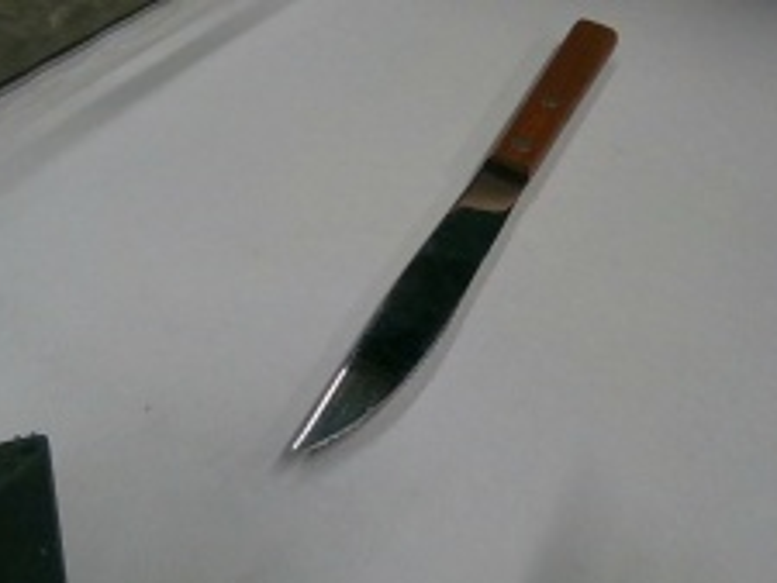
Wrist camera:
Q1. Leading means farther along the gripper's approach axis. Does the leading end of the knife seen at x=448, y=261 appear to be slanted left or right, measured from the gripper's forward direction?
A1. Right

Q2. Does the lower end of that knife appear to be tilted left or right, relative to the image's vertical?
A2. Left

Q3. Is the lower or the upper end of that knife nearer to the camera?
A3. Lower

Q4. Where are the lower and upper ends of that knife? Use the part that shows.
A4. x=312, y=464 and x=604, y=27

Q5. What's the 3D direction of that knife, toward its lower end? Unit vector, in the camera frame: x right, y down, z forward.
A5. [-0.45, 0.62, -0.64]

